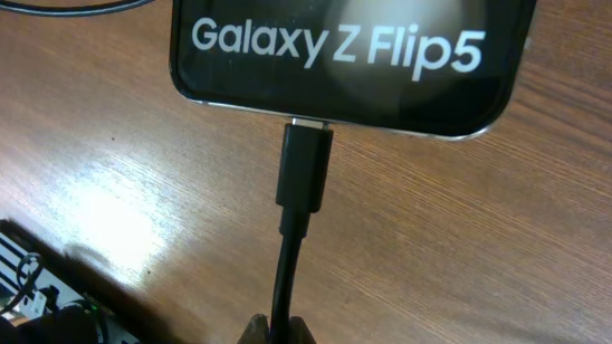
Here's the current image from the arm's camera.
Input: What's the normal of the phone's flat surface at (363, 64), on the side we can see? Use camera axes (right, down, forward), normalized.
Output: [-0.28, 0.09, -0.96]
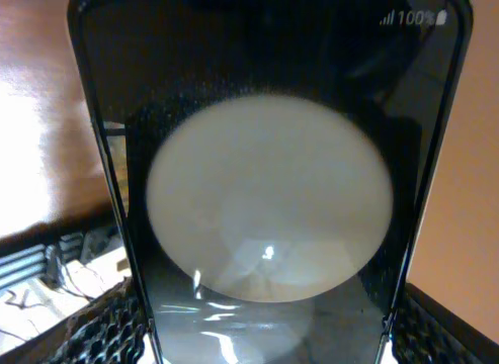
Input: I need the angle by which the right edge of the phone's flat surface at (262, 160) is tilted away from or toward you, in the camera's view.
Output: 4° toward
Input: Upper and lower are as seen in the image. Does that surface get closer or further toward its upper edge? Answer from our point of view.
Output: closer
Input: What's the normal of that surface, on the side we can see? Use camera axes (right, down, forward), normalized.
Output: [-0.10, 0.43, -0.90]
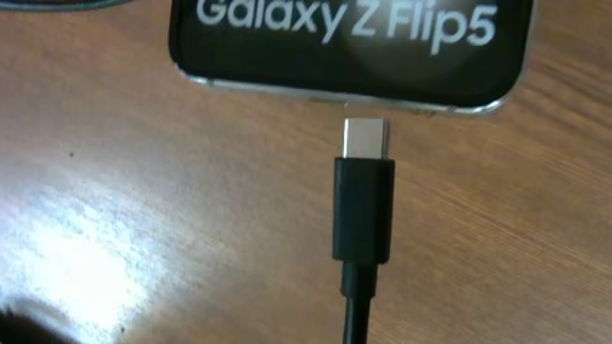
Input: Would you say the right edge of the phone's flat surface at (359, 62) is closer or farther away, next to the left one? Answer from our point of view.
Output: closer
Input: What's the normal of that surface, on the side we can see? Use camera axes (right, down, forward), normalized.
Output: [-0.32, -0.02, -0.95]
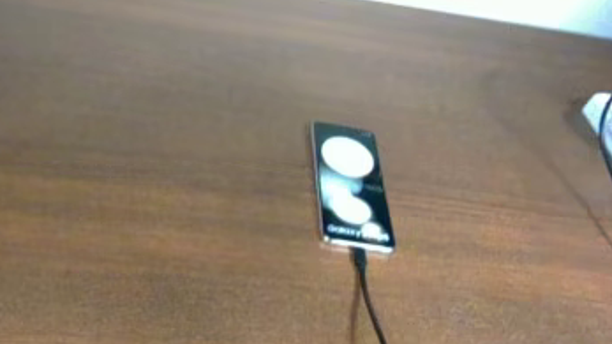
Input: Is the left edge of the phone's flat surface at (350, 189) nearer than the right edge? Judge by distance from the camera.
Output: yes
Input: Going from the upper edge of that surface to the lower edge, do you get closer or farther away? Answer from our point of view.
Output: closer
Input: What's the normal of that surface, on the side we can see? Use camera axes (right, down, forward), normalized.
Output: [0.32, -0.69, -0.66]
